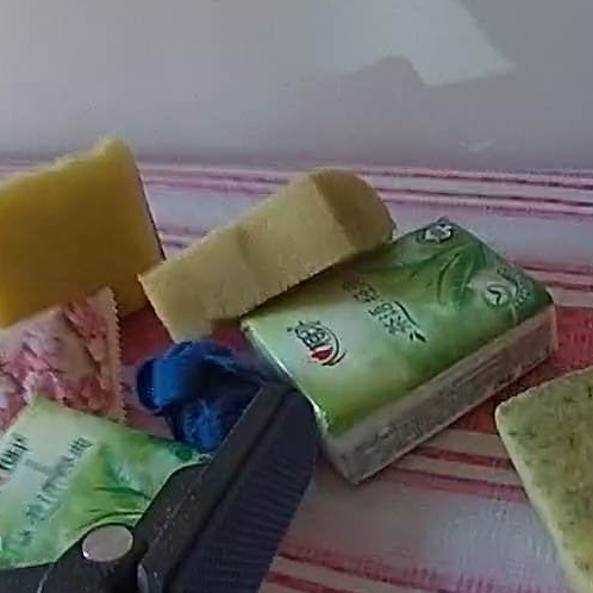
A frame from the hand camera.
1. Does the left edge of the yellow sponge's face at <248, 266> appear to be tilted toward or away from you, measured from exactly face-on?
Away.
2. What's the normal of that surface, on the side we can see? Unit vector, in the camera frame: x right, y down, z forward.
[-0.34, 0.24, -0.91]
